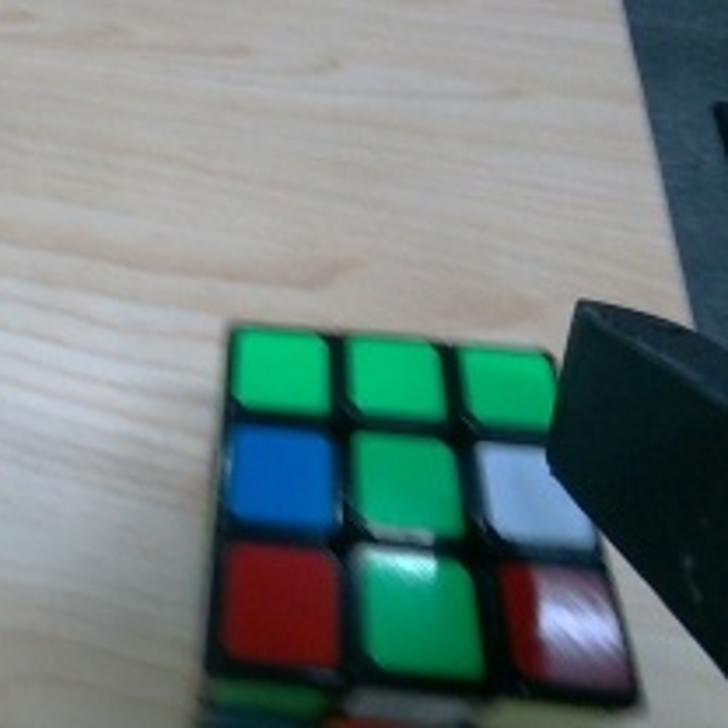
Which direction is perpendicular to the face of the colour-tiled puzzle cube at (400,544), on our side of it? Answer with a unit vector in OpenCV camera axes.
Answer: (0.21, -0.57, -0.80)
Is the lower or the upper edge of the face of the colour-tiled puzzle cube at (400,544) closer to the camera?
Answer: Lower
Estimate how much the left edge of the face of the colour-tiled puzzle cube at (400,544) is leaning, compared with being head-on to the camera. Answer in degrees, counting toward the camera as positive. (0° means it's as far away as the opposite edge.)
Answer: 16
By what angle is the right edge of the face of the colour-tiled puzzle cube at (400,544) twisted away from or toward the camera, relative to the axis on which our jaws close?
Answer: 1° away
